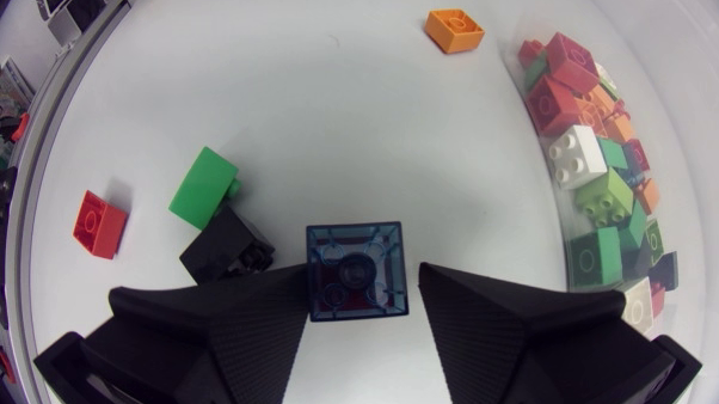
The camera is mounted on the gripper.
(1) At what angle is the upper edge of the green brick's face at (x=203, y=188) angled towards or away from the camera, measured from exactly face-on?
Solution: 6° away
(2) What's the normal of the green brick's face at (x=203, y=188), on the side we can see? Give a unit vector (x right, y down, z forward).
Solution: [0.52, -0.06, -0.85]
